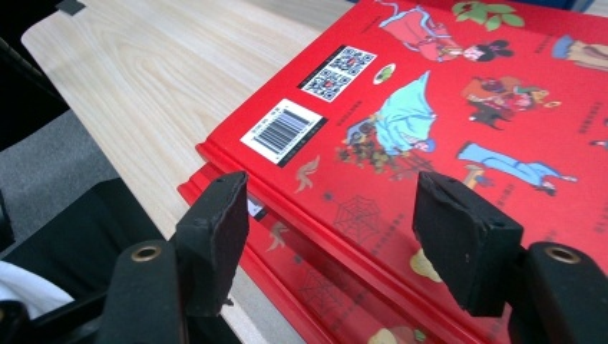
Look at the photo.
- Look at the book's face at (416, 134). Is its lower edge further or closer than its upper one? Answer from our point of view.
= closer
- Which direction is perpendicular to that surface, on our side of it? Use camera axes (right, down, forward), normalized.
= [-0.21, -0.54, -0.81]
